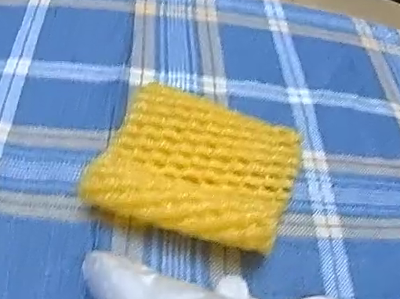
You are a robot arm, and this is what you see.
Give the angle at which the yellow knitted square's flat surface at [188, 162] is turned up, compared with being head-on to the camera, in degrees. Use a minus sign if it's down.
39
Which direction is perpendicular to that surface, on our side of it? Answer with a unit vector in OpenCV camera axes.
x=0.26, y=-0.63, z=-0.73
